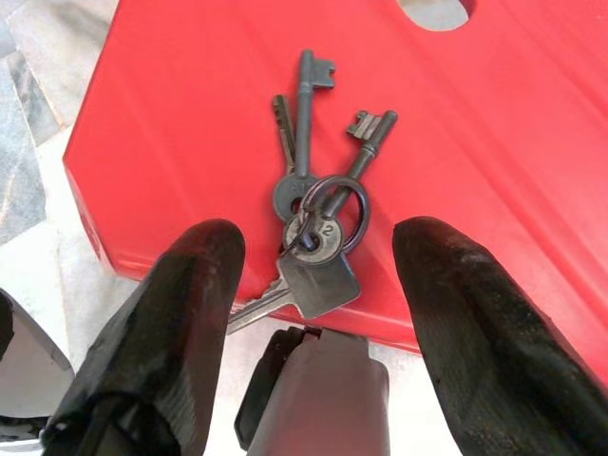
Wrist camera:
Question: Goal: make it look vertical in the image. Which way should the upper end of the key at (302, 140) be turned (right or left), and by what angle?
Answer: turn it 10 degrees left

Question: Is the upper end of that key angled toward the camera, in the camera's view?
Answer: no

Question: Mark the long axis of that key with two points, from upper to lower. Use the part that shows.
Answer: (317, 52) and (288, 221)

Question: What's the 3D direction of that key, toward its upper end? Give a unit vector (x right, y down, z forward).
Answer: [0.14, -0.91, 0.38]

